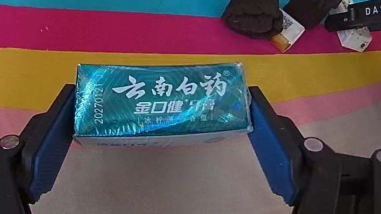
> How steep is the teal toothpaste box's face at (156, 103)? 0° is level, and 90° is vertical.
21 degrees.
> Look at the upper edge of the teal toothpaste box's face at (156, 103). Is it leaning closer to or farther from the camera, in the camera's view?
Farther.
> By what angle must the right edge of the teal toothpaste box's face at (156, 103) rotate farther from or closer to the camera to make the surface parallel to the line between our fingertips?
Turn it closer to the camera by 1 degree.
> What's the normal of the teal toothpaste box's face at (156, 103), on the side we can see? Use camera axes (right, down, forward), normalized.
[0.14, -0.16, -0.98]
